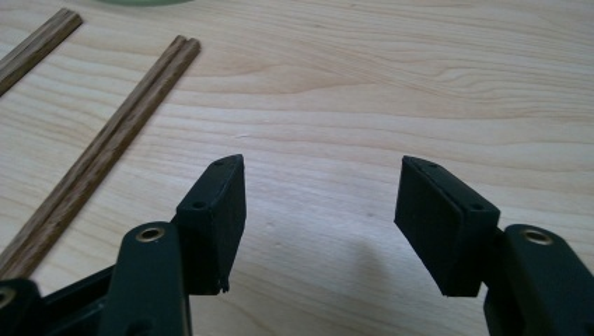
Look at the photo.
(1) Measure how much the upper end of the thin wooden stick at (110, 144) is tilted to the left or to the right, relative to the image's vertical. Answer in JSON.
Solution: {"direction": "right", "degrees": 38}
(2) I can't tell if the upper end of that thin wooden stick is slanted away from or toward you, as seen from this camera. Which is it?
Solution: away
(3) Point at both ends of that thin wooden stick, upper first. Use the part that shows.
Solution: (193, 38) and (3, 278)
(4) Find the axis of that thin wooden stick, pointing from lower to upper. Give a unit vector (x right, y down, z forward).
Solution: [0.33, -0.82, 0.46]
